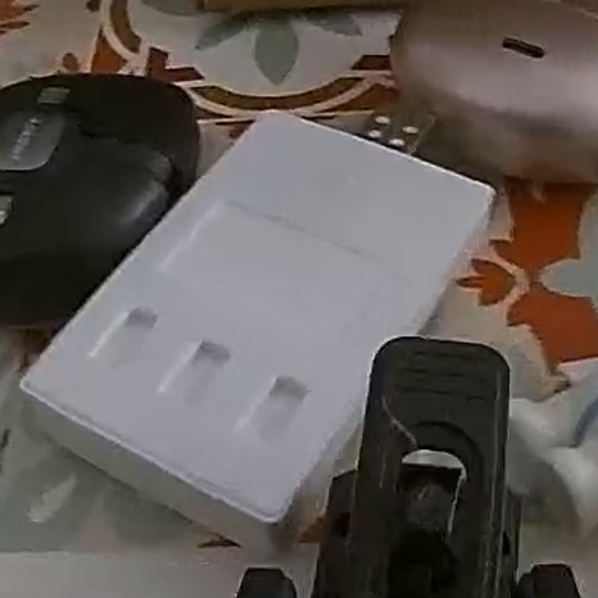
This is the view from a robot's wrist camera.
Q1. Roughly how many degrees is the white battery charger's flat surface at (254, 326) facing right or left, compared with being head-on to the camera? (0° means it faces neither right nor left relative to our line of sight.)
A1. Left by 4°

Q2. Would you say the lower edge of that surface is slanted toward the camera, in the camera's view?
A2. Yes

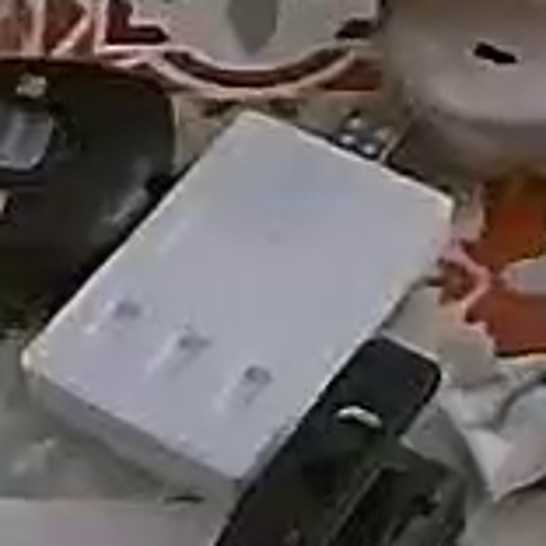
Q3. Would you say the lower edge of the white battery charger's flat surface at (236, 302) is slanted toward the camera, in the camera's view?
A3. Yes

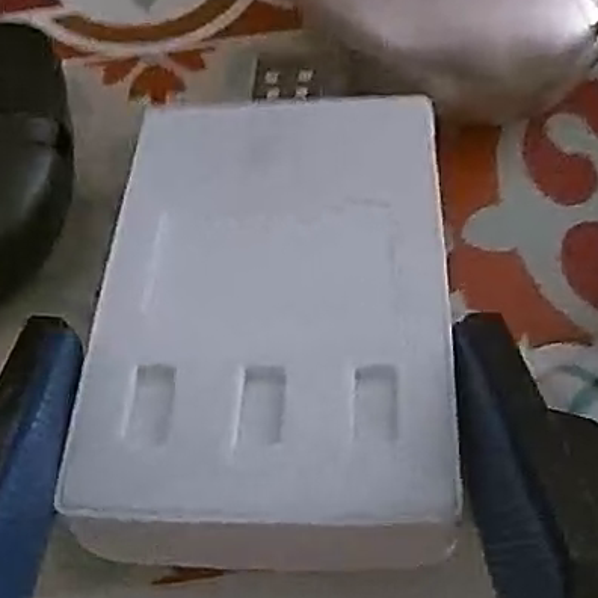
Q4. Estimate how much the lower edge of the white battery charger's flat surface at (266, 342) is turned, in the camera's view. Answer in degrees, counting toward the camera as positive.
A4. 34

